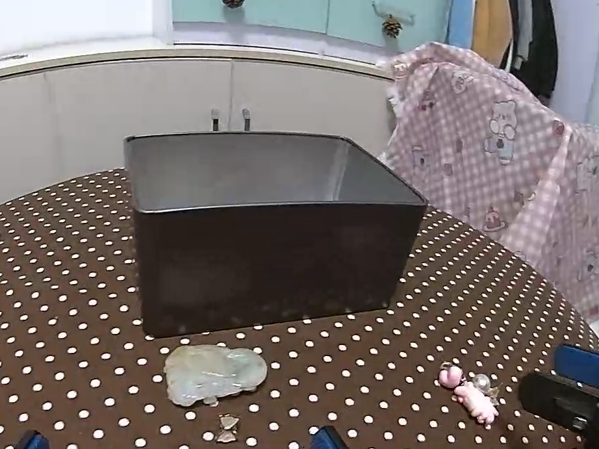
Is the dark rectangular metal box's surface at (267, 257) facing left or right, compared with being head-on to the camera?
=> right
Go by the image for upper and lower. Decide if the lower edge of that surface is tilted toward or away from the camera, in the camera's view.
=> away from the camera
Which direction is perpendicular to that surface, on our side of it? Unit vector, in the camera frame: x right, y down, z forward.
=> x=0.39, y=0.52, z=-0.76
